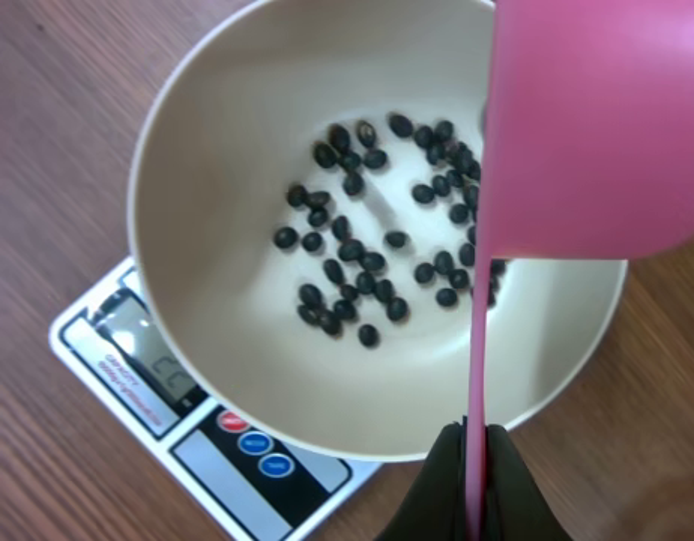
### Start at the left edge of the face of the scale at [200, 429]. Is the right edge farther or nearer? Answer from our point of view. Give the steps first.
Normal (right, down, forward): [-0.17, -0.02, -0.99]
Result: nearer

